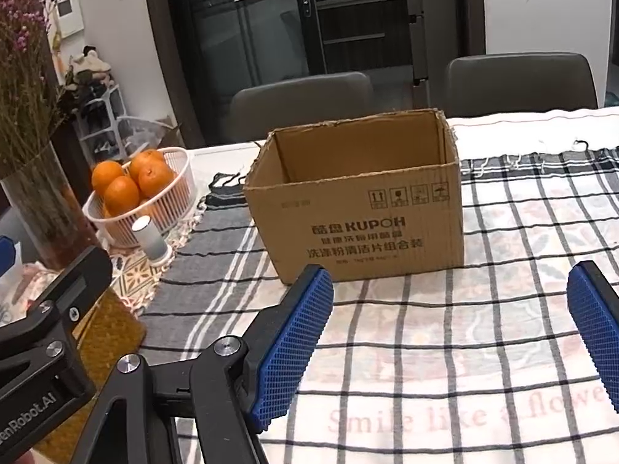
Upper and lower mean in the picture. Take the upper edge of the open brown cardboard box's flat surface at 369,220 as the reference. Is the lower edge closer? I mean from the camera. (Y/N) N
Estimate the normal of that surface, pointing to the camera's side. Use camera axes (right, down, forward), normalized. (-0.15, 0.66, -0.74)
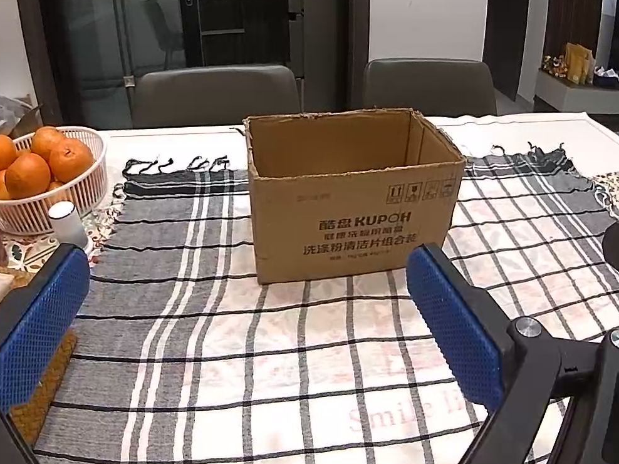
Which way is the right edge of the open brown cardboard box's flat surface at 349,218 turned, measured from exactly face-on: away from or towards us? Away
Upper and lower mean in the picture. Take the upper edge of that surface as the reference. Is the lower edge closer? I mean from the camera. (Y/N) N
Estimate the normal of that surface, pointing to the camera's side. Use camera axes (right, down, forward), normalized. (0.16, 0.66, -0.74)
